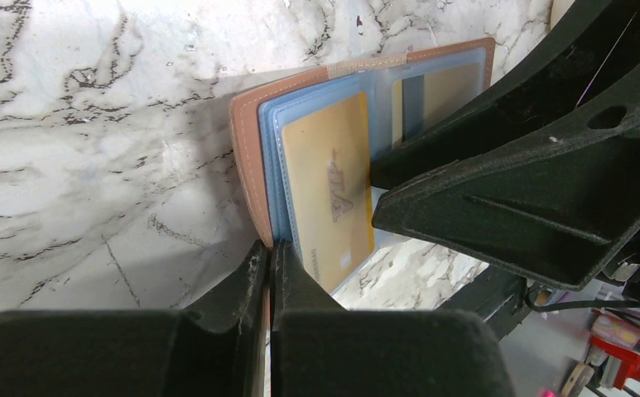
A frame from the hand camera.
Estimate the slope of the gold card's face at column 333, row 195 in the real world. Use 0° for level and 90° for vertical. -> 8°
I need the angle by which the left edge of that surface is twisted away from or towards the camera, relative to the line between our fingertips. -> towards the camera by 43°
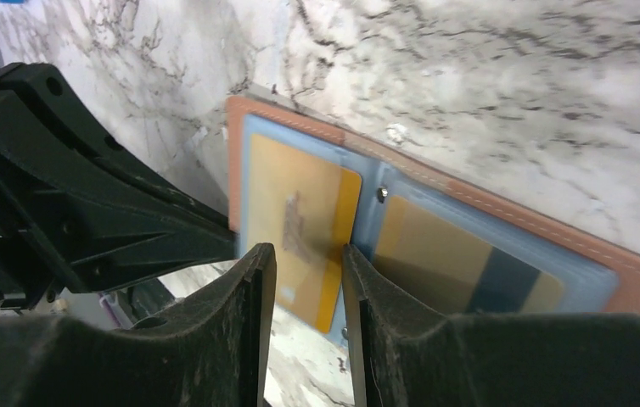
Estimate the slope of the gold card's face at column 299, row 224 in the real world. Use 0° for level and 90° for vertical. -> 6°
